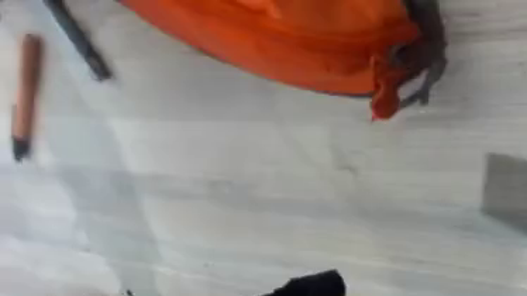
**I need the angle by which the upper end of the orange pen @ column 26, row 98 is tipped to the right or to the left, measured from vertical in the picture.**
7° right

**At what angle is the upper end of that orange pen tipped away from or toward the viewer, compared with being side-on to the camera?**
39° toward

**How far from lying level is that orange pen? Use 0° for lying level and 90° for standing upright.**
2°

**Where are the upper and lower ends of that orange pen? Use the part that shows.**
column 34, row 34 and column 18, row 160

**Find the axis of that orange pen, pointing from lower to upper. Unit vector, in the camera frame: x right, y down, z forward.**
(0.35, -0.73, -0.59)

